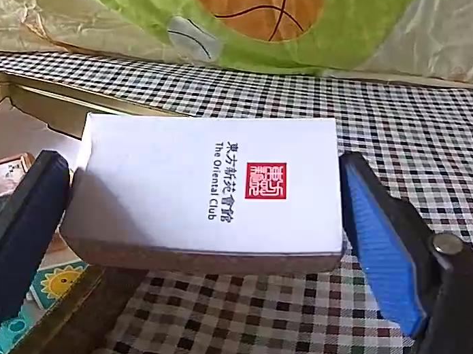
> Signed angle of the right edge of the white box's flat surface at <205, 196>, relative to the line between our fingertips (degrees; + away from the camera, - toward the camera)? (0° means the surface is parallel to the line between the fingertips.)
-6
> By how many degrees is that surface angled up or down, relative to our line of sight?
up by 21°
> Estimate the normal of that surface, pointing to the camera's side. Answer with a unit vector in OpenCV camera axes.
(-0.02, -0.39, -0.92)
